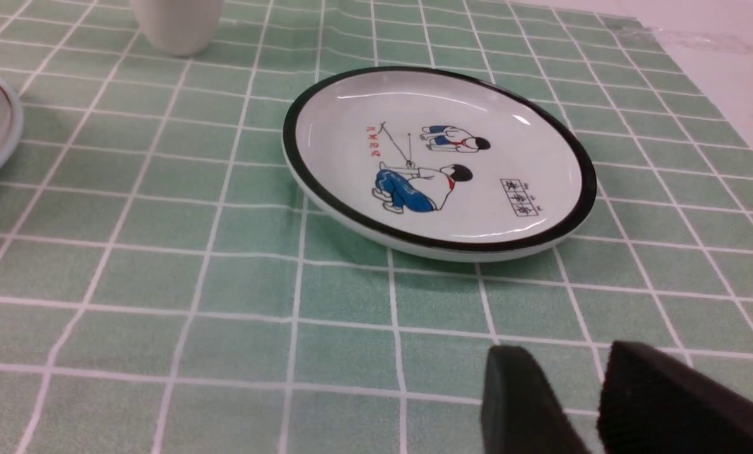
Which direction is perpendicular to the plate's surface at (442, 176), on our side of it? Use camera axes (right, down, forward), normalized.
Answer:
(0.14, -0.71, -0.69)
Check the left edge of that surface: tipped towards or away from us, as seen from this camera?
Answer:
towards us
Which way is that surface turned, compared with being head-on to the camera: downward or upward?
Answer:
upward
